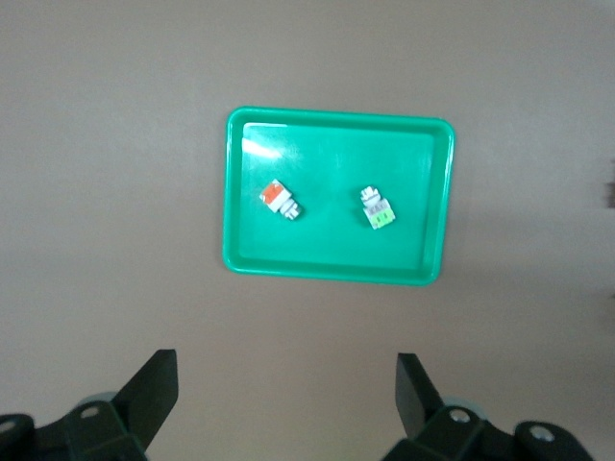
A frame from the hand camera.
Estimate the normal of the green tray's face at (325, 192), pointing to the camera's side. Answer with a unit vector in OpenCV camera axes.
[-0.03, 0.15, -0.99]
